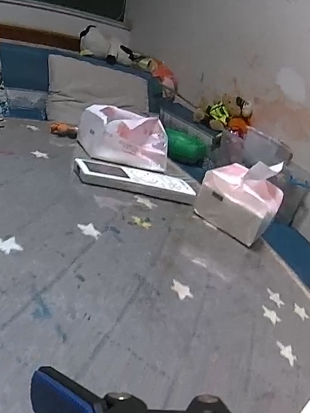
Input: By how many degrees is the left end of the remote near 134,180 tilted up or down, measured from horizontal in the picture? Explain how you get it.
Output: Ends: left 72,168; right 196,194
Result: up by 12°
